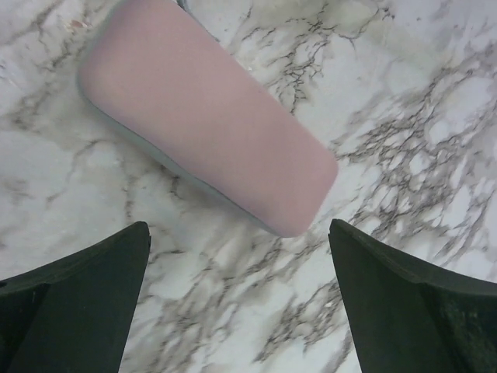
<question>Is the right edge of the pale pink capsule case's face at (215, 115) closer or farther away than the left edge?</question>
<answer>Farther away</answer>
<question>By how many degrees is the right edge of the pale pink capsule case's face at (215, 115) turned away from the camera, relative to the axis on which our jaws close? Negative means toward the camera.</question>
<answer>24</answer>
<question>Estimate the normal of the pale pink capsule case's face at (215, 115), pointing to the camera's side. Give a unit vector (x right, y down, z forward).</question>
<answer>x=0.40, y=0.13, z=-0.90</answer>
